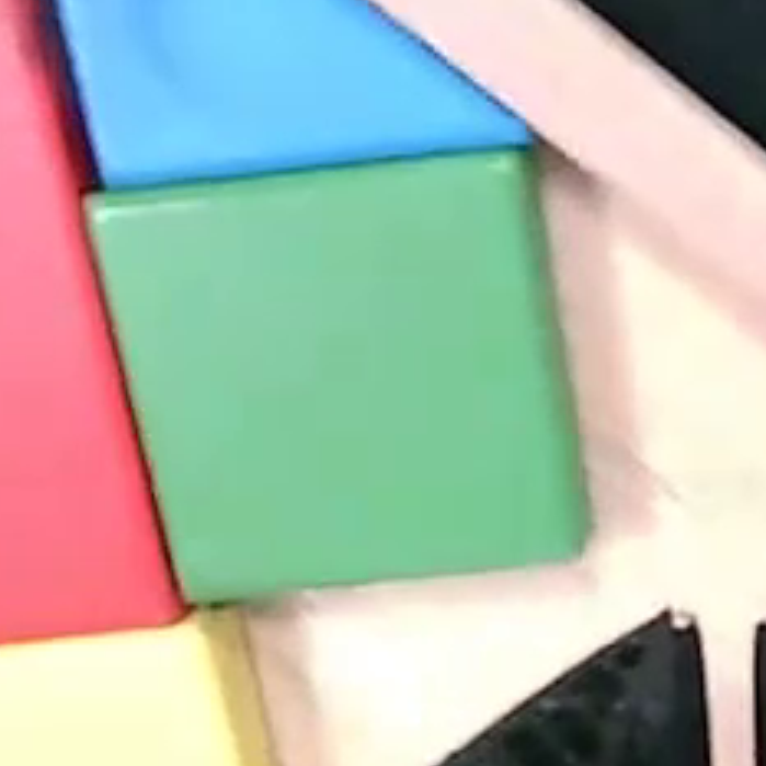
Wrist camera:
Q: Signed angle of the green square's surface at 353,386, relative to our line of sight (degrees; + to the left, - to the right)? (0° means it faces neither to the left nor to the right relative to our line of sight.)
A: 16
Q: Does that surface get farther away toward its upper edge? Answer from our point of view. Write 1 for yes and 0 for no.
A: 0
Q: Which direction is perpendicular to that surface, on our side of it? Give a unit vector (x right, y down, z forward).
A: x=-0.26, y=0.24, z=-0.94
